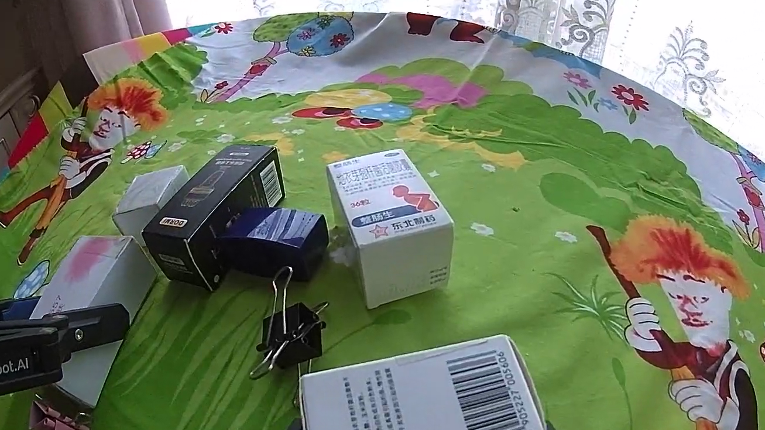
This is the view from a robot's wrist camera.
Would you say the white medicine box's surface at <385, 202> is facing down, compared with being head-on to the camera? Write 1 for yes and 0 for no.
0
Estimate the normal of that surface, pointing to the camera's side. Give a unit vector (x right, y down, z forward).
[-0.06, -0.77, -0.64]
